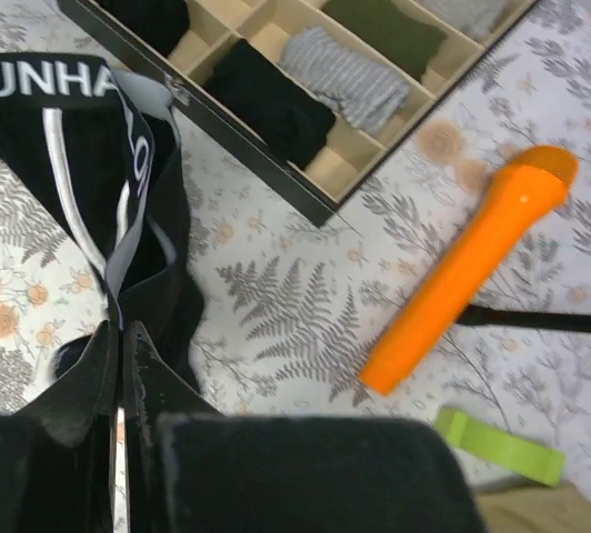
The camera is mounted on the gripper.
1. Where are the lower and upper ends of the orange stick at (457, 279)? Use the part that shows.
(369, 387) and (562, 148)
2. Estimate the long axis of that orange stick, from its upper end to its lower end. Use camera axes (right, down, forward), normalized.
(-0.59, 0.78, -0.21)
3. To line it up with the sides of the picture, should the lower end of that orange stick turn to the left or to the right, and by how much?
turn it right by 39°
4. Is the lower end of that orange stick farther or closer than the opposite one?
closer
